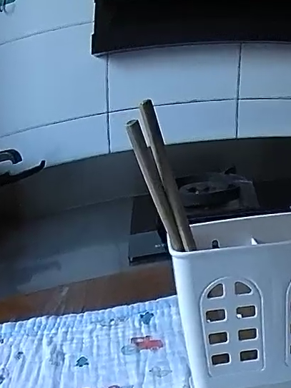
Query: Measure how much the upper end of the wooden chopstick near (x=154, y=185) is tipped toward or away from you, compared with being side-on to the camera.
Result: toward me by 27°
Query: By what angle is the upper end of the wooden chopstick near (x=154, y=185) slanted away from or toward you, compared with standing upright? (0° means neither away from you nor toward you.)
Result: toward me by 16°
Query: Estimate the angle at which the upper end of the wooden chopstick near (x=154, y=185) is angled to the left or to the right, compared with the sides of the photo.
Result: to the left by 21°
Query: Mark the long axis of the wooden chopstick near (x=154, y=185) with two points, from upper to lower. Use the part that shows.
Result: (x=130, y=120) and (x=180, y=251)
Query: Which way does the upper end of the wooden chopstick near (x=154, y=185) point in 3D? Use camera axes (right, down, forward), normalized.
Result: [-0.36, -0.82, -0.45]
